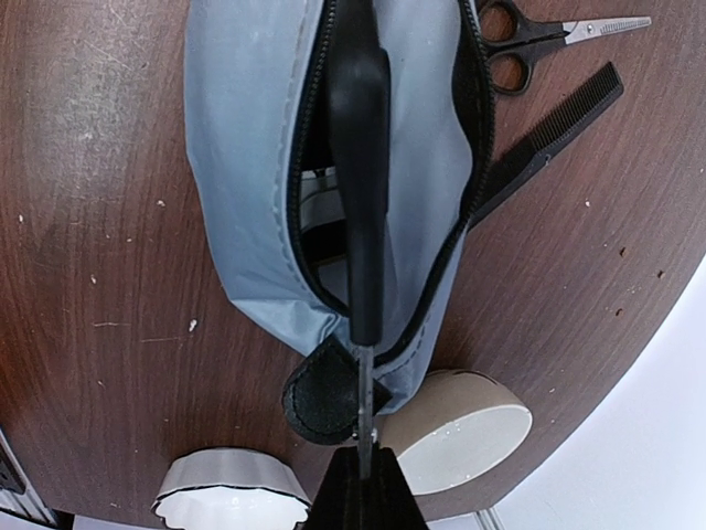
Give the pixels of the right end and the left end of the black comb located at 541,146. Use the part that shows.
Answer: 619,70 and 462,221
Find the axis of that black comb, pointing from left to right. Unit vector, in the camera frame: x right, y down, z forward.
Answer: x=0.72, y=-0.66, z=-0.21
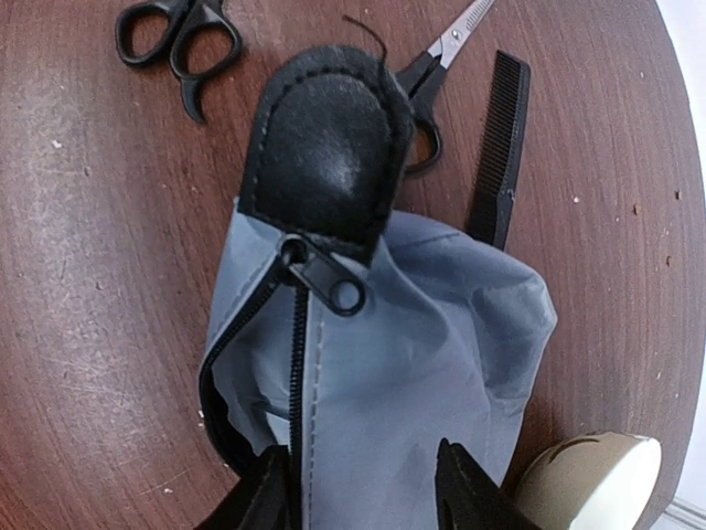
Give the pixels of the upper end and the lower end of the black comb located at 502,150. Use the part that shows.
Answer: 514,53 and 485,245
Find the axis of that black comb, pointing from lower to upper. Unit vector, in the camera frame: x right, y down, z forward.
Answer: x=0.25, y=-0.97, z=0.04
